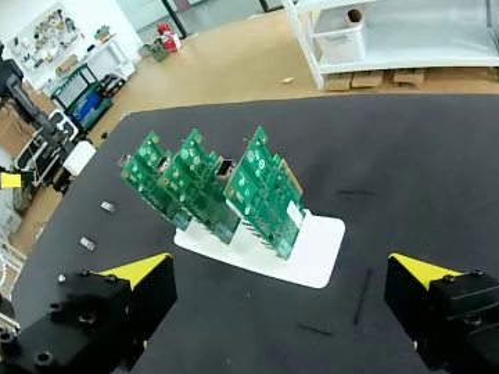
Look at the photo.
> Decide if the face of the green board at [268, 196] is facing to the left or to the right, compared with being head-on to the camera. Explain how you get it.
Normal (right, down, forward): [0.80, 0.12, -0.59]
Result: Right
